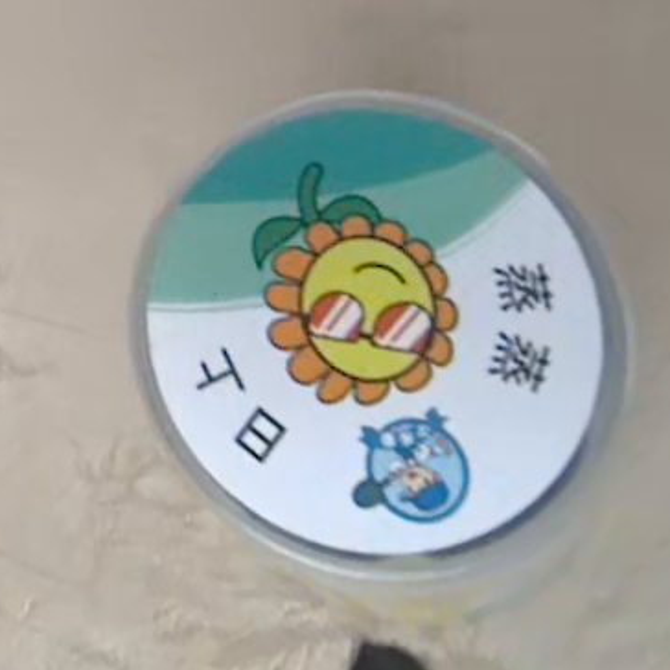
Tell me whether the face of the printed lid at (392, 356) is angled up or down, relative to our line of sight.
Up.
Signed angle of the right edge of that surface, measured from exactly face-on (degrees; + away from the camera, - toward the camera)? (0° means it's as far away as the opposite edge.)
-4
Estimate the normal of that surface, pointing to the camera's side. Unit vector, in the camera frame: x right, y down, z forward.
[-0.10, -0.26, -0.96]
